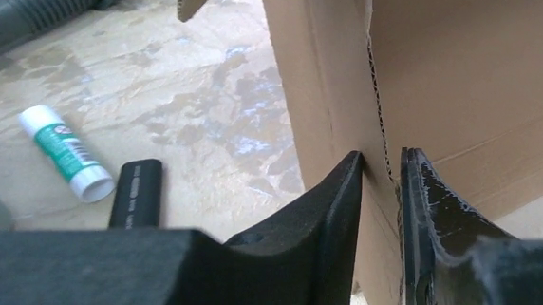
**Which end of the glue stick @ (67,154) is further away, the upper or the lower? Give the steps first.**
Ends: lower (102,197); upper (30,108)
Axis, upper to lower (right, down, forward): x=0.64, y=0.62, z=-0.45
Result: The upper end

